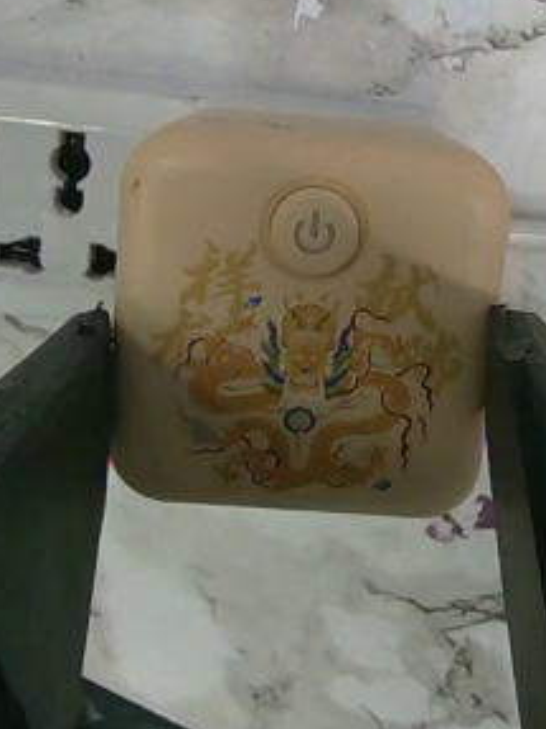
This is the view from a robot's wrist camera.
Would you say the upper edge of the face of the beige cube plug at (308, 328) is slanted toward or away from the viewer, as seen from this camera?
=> Toward
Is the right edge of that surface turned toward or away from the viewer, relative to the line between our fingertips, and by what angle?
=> 4 deg away
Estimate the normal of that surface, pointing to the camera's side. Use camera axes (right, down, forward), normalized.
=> x=-0.02, y=0.28, z=-0.96
